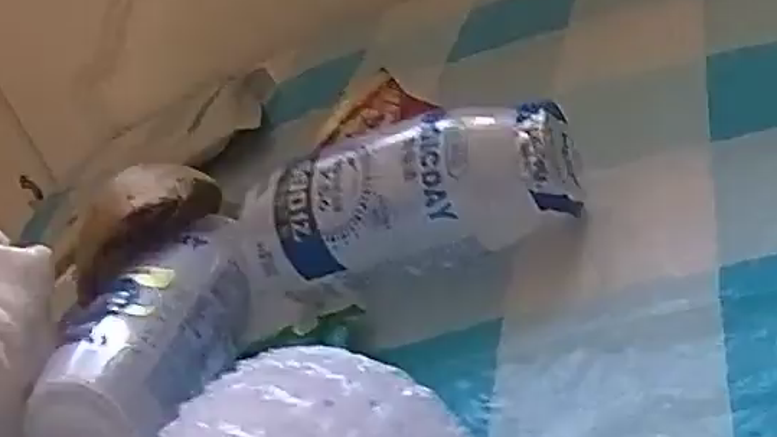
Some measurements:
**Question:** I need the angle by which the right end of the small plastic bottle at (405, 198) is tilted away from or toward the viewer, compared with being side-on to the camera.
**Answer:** toward by 23 degrees

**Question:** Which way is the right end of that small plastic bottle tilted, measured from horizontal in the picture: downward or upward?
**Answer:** up

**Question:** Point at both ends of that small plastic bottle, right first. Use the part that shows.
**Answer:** (573, 151) and (242, 254)

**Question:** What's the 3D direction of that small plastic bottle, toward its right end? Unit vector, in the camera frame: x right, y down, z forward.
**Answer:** [0.89, -0.24, -0.39]

